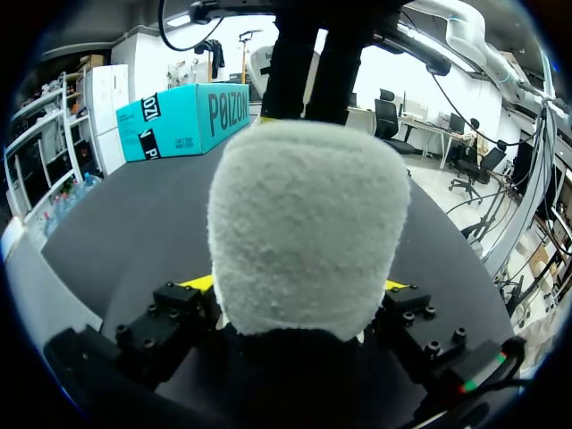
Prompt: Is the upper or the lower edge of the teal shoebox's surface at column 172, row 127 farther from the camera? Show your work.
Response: Normal (right, down, forward): [-0.05, 0.62, -0.79]
Result: Lower.

